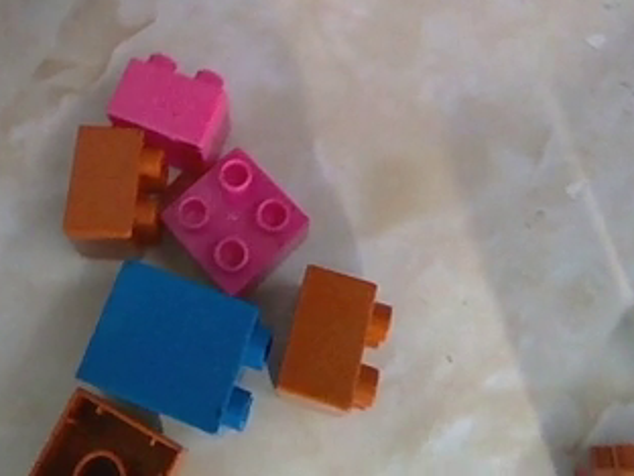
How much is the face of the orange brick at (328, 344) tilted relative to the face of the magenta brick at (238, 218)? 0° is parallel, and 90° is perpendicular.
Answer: 0°
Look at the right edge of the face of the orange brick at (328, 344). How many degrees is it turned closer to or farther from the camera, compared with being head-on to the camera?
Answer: 2° farther
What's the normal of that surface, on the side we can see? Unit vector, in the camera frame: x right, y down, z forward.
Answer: x=0.03, y=-0.24, z=-0.97
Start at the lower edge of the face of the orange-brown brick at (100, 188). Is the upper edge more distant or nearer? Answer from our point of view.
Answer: more distant
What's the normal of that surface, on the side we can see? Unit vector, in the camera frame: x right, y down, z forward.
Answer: x=0.06, y=-0.22, z=-0.97
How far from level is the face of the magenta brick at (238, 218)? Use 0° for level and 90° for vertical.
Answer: 1°
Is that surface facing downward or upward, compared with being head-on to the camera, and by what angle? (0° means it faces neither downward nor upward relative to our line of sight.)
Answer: 15° up
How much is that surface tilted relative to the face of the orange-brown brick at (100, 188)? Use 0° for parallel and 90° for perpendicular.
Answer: 2°
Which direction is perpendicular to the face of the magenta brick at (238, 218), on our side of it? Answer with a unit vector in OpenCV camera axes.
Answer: x=0.02, y=-0.24, z=-0.97
